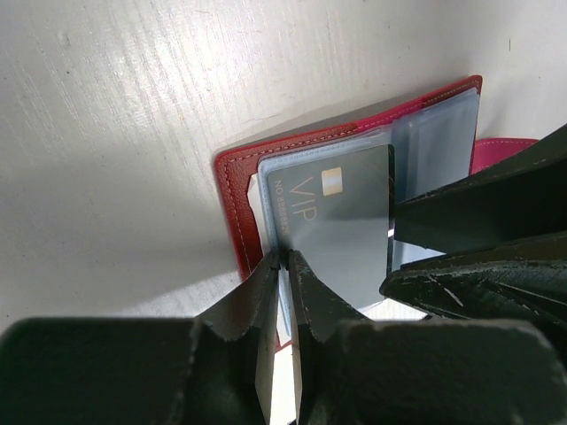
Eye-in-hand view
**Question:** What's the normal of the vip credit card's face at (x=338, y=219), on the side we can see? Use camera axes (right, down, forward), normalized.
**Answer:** (0.48, 0.31, -0.82)

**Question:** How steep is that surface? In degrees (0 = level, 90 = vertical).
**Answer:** 4 deg.

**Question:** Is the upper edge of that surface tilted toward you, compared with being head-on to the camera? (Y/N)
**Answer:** Y

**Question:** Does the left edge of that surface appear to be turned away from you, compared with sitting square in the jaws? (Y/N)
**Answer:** N

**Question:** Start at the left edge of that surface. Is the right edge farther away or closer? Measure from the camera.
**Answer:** Farther away.

